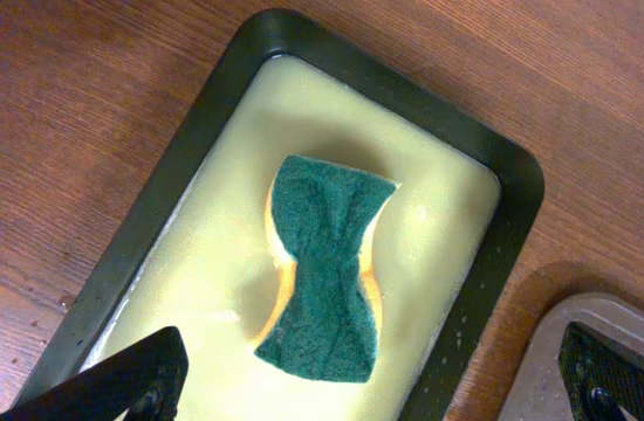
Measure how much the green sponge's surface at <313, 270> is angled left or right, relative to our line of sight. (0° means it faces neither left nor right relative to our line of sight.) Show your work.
Normal (right, down, forward): x=0.12, y=-0.01, z=-0.99
Result: Right by 6 degrees
